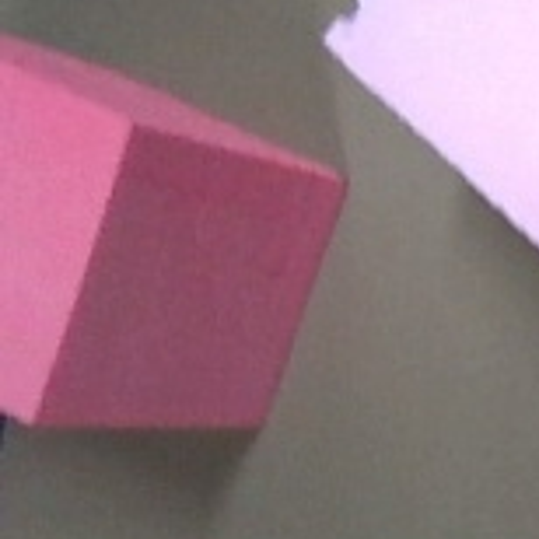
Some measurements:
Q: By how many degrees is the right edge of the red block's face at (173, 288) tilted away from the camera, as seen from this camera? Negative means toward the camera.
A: 50
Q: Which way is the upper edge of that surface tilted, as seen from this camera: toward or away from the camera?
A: Toward.
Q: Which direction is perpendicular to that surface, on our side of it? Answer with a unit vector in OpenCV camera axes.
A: (0.74, 0.34, -0.58)
